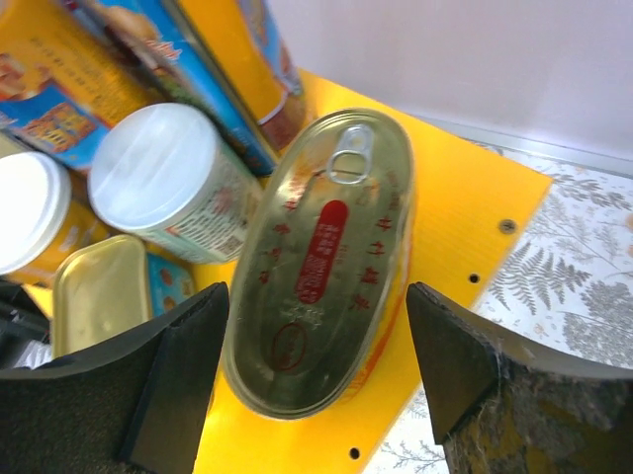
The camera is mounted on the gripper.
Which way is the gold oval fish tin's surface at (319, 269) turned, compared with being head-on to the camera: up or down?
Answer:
Up
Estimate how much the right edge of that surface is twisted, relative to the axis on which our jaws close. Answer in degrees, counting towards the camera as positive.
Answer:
17
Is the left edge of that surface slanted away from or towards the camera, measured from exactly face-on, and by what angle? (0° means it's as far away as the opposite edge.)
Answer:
18° away
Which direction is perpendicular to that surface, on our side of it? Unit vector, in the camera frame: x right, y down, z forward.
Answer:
(-0.31, -0.34, -0.89)
